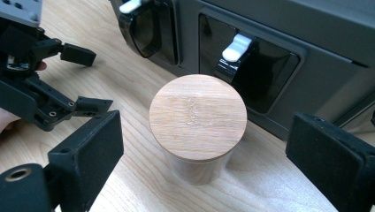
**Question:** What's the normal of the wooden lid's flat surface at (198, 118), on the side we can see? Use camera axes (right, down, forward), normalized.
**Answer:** [-0.04, -0.53, -0.85]

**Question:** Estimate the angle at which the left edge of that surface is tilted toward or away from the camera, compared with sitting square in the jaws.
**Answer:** 3 degrees away from the camera.

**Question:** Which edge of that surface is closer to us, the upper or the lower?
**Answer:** The lower edge.

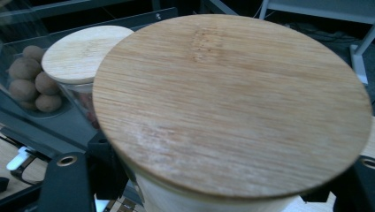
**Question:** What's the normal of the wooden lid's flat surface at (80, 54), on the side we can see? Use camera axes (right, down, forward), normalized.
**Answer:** [-0.04, -0.65, -0.76]

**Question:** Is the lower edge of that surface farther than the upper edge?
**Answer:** Nope.

